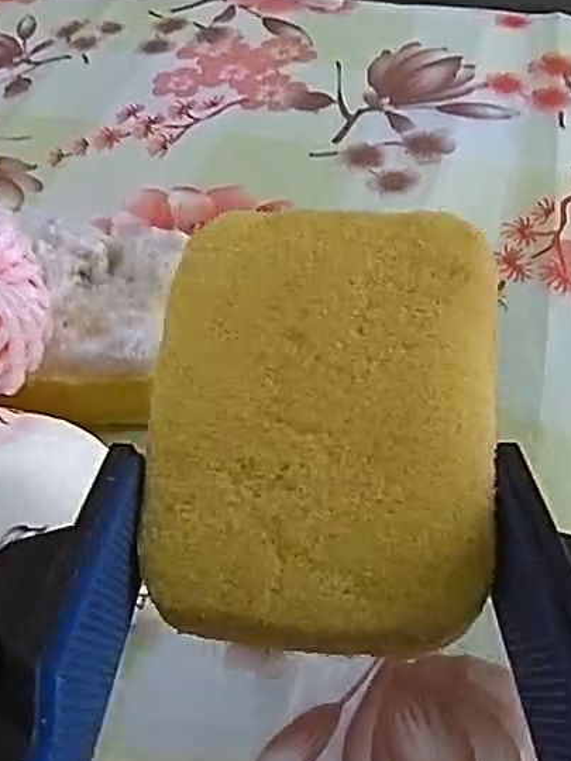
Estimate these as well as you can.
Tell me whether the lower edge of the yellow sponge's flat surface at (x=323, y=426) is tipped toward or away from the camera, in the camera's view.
toward
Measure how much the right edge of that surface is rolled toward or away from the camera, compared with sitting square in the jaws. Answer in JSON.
{"direction": "toward", "degrees": 4}
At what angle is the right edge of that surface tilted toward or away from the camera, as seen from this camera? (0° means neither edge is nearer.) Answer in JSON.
{"direction": "toward", "degrees": 3}
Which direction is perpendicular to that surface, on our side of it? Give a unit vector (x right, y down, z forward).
(-0.09, -0.47, -0.88)
